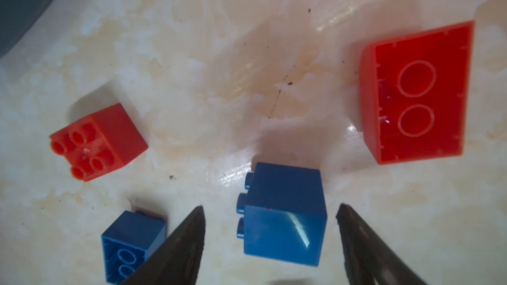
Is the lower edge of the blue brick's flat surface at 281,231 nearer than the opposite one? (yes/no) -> no
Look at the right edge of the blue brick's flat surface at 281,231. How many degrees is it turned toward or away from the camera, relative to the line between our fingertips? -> 7 deg toward
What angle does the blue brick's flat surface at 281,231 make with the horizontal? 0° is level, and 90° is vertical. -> 3 deg
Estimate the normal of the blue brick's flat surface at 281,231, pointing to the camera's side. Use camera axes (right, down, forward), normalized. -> [-0.20, 0.44, -0.88]
